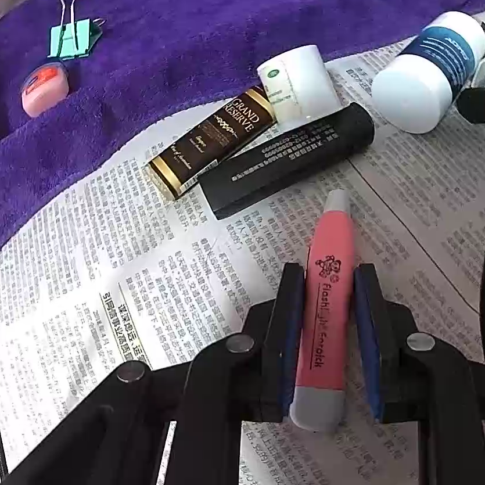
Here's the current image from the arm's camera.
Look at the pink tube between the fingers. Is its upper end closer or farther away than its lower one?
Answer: Farther away
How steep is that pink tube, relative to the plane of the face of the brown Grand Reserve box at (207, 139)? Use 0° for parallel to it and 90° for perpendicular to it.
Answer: 3 degrees
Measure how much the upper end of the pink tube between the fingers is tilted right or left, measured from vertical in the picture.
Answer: Right by 5 degrees
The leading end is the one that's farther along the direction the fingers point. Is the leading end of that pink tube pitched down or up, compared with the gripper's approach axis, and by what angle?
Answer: Up by 43 degrees
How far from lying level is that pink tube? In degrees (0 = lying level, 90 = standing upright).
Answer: 2 degrees
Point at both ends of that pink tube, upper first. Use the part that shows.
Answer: (338, 189) and (316, 431)
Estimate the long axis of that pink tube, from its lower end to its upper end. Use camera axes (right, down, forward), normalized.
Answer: (0.19, -0.92, 0.35)
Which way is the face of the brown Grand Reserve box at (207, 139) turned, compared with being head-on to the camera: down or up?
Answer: Up
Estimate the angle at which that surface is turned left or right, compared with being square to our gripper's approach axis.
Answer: Right by 7 degrees
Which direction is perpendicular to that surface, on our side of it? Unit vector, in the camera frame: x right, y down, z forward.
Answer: (-0.12, -0.34, -0.93)
